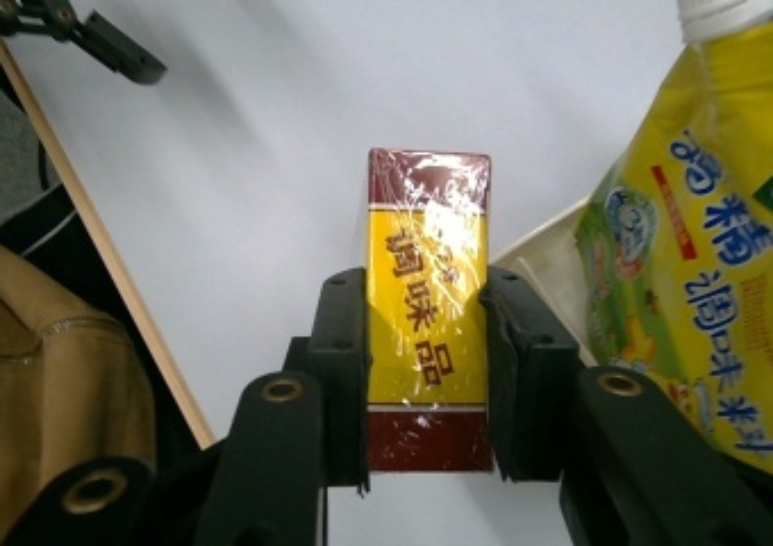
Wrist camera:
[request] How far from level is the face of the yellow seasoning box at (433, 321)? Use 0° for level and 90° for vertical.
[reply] 10 degrees
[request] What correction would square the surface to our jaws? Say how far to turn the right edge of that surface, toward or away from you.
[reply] turn it toward me by 1 degree
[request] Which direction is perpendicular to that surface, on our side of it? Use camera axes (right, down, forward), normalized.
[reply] x=0.05, y=-0.10, z=-0.99
